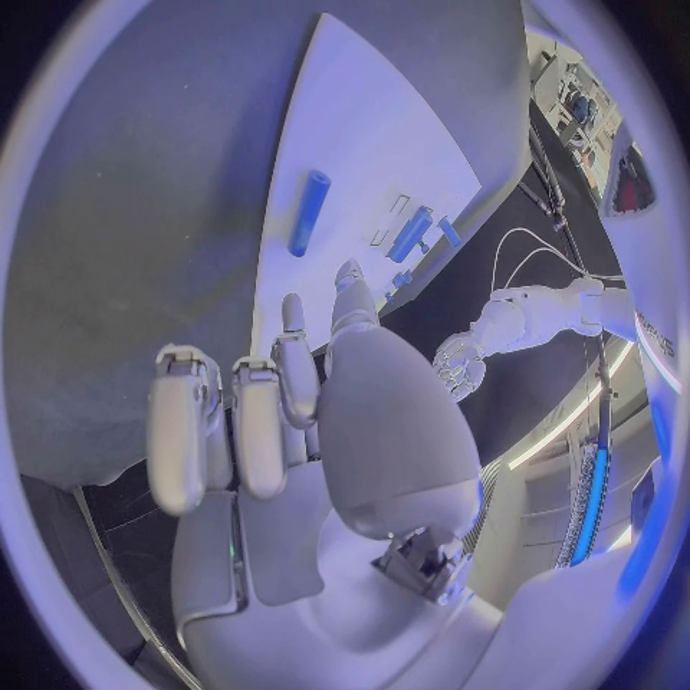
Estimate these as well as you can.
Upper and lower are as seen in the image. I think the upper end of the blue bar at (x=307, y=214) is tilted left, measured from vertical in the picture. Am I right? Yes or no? No
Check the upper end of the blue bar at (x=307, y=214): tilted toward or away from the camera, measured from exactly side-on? Toward the camera
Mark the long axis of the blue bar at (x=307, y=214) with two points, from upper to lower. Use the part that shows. (x=321, y=173) and (x=295, y=255)
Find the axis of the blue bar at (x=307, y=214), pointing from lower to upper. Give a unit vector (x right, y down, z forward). [0.44, -0.48, -0.76]
